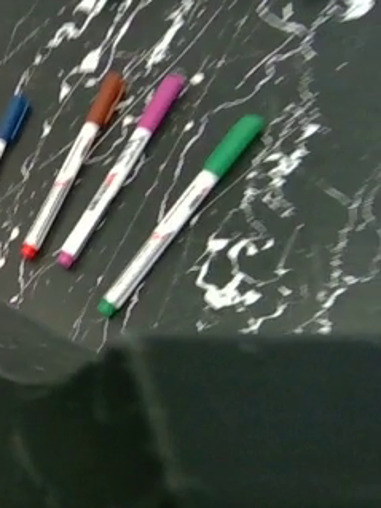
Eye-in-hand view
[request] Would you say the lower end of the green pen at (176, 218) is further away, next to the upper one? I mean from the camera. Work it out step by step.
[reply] Ends: lower (101, 314); upper (257, 115)
Axis, upper to lower (right, down, forward): [-0.58, 0.80, -0.19]
Result: No.
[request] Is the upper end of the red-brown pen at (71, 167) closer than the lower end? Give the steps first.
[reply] Ends: upper (120, 73); lower (25, 257)
Axis, lower to upper (right, down, forward): [0.39, -0.88, 0.29]
Result: No.
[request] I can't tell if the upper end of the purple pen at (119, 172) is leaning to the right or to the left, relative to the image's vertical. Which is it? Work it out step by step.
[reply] Ends: upper (179, 73); lower (62, 265)
Result: To the right.
